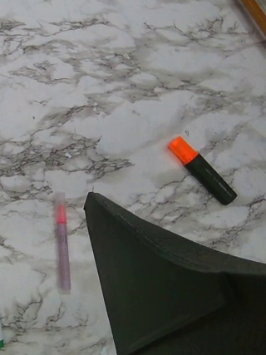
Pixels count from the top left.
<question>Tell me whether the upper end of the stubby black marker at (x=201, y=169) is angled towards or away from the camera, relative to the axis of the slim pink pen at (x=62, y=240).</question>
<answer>Towards</answer>
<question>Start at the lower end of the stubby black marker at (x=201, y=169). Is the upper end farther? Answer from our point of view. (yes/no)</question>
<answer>No</answer>
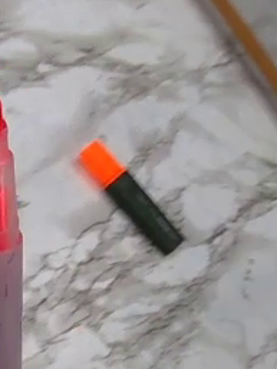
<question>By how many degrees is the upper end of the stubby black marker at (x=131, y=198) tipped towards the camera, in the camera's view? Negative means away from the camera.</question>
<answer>-2</answer>
